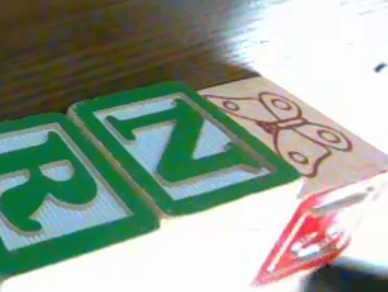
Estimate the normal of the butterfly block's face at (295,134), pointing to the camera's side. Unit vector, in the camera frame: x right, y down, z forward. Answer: x=0.35, y=-0.69, z=-0.63
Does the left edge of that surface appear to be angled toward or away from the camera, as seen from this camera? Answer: Toward.
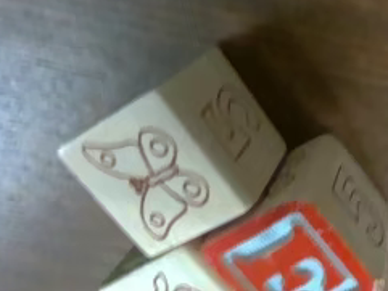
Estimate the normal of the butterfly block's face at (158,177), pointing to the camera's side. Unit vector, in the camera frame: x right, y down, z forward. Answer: x=-0.38, y=0.42, z=-0.82
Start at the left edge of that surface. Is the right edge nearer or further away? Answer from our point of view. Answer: Nearer.
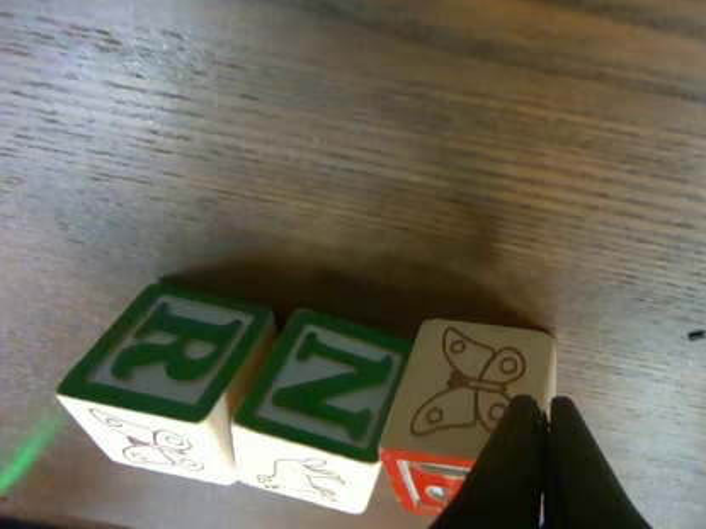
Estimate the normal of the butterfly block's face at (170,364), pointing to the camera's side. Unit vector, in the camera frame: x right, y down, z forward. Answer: x=-0.09, y=-0.64, z=-0.77
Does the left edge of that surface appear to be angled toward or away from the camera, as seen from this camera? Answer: Away.
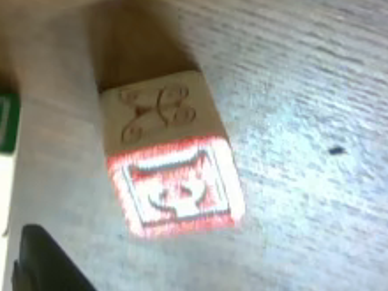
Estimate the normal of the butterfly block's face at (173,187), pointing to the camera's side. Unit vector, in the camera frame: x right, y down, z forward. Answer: x=0.17, y=0.61, z=-0.78
